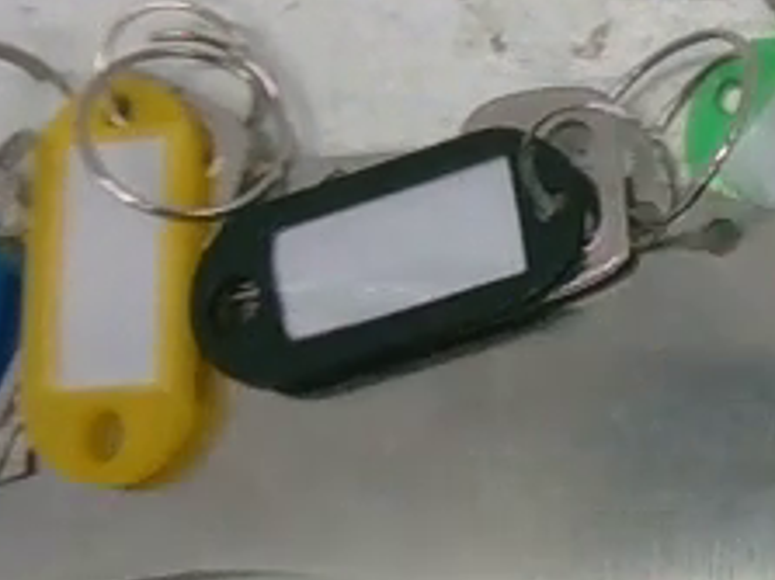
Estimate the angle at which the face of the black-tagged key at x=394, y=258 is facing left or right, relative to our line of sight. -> 26° left
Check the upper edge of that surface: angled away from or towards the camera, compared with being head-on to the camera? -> away
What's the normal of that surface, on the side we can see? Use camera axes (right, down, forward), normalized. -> x=-0.43, y=-0.18, z=-0.89
